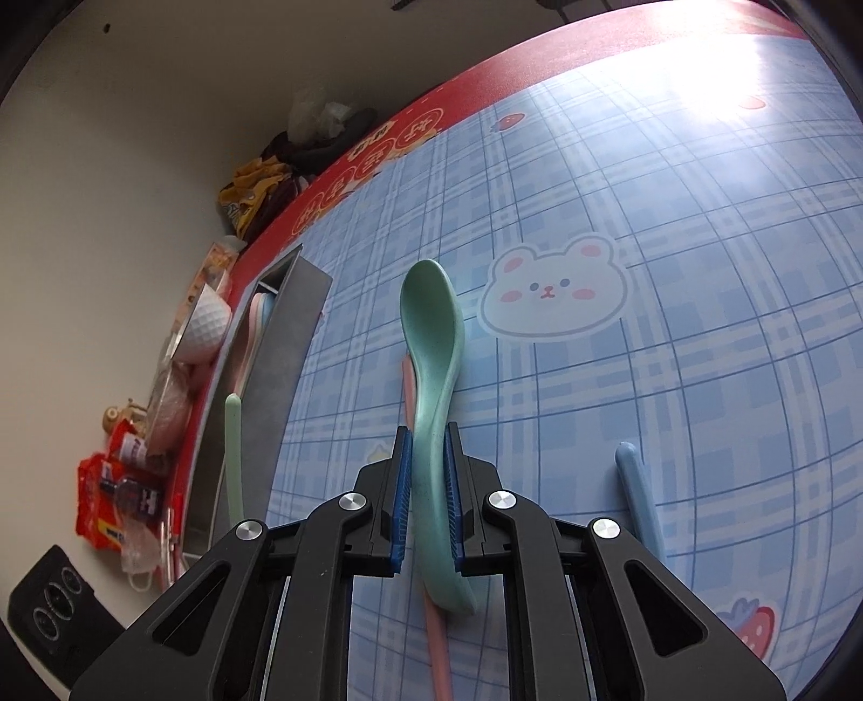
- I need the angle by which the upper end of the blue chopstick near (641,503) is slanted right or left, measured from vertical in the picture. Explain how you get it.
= Ends: upper (620,442); lower (657,564)
Result: 17° left
